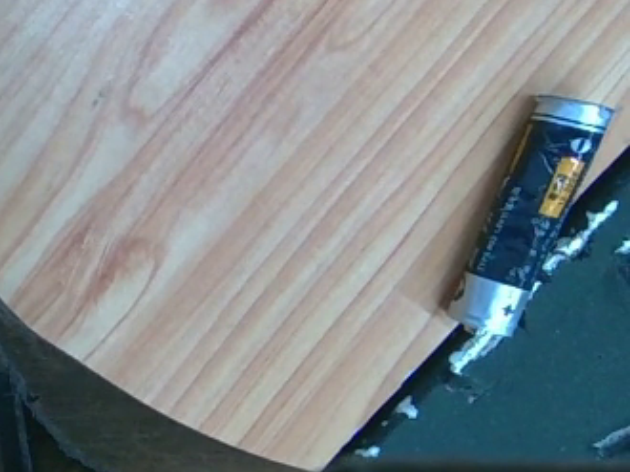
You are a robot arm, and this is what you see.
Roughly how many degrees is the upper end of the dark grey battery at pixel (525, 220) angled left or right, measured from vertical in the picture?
23° right
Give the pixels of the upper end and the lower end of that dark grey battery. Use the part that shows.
(575, 100) and (477, 334)
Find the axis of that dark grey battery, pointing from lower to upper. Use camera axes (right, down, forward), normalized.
(0.32, -0.95, -0.08)
